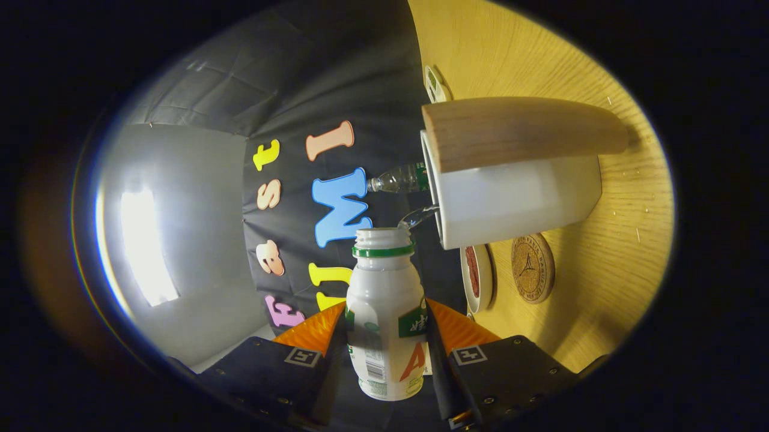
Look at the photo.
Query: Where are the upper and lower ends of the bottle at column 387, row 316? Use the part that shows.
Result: column 379, row 228 and column 398, row 400
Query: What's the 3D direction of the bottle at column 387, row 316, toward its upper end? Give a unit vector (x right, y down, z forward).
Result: [-0.07, -0.99, 0.16]
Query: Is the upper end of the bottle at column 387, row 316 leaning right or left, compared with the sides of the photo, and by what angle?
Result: 6° left
